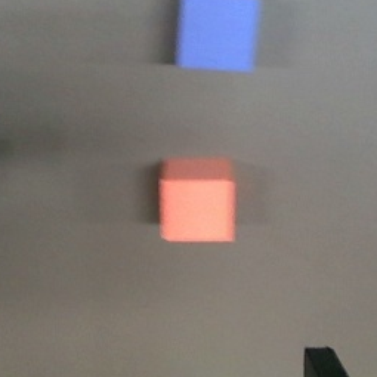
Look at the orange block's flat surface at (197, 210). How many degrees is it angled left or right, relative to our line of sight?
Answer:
right by 1 degree
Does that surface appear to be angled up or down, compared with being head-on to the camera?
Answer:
down
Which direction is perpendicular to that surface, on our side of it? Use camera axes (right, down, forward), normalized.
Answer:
x=-0.01, y=0.37, z=-0.93
